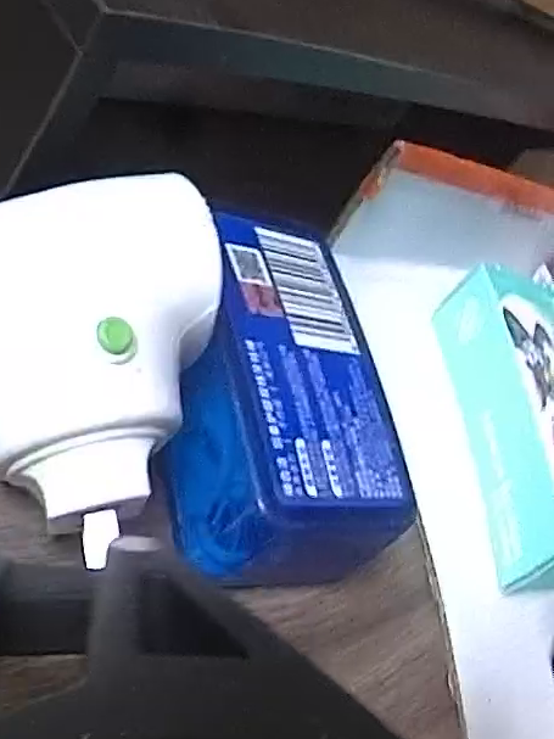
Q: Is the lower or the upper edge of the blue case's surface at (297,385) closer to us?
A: lower
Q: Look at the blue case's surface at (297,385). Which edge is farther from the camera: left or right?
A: right
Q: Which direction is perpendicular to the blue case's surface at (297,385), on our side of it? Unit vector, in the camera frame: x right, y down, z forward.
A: x=0.62, y=-0.52, z=-0.59
